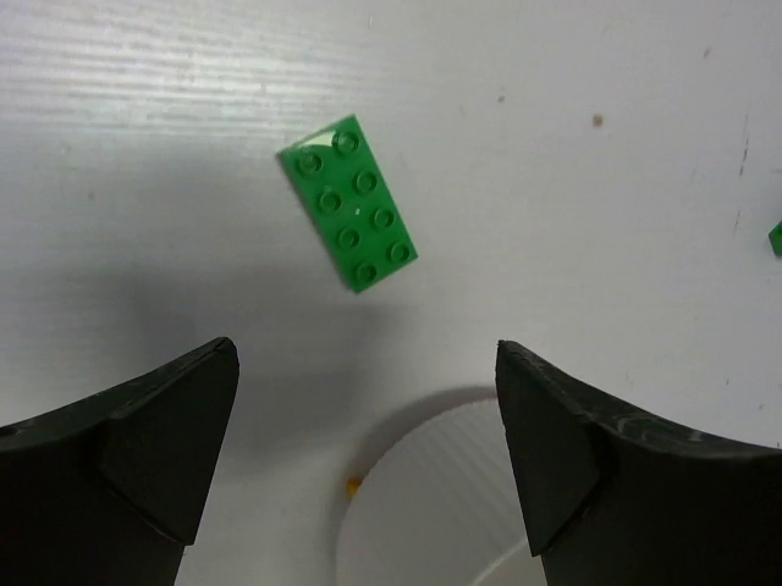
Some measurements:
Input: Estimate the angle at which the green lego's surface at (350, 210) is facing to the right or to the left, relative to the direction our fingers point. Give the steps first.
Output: Normal (right, down, forward): x=0.31, y=0.33, z=-0.89
Fingers: x=0.00, y=-0.77, z=0.64
Result: 20 deg to the right
